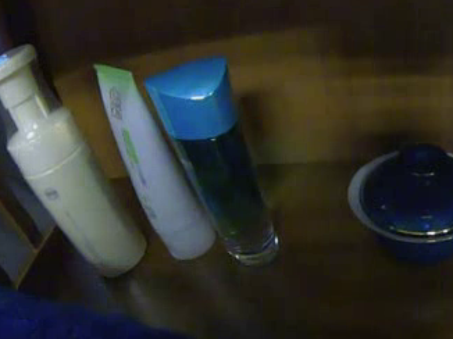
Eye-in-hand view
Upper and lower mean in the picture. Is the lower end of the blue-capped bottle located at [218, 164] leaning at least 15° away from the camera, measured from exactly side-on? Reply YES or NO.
YES

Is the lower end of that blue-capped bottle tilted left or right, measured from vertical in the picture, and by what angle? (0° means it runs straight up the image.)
Right by 22°

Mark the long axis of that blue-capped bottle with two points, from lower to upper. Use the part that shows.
[262, 263] and [181, 65]

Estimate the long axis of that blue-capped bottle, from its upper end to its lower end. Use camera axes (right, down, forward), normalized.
(0.29, 0.76, 0.58)

